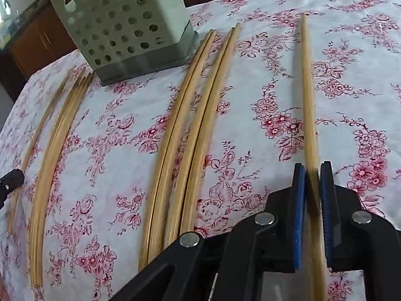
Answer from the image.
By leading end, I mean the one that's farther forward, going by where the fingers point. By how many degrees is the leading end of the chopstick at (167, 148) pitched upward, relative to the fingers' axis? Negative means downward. 35
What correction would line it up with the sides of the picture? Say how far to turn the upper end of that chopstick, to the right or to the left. Turn it 16° left.
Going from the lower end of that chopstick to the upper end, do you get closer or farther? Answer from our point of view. Farther.
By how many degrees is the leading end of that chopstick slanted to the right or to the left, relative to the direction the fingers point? 3° left.
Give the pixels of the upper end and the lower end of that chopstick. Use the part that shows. (213, 30) and (144, 272)
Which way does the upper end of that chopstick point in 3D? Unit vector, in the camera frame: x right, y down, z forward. (0.21, -0.86, 0.46)
